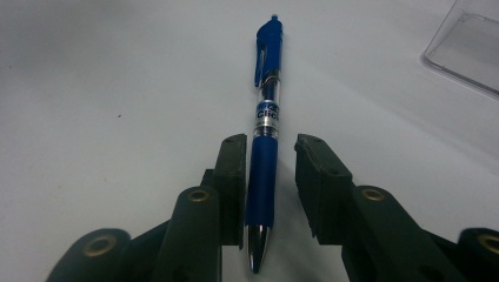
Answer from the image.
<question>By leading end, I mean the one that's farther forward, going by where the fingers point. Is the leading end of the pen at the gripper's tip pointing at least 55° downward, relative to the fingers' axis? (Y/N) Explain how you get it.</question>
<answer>Ends: upper (271,15); lower (257,273)
Axis, lower to upper (right, down, forward): x=0.07, y=-0.87, z=0.49
Fingers: x=-0.01, y=-0.30, z=0.96
Result: N</answer>
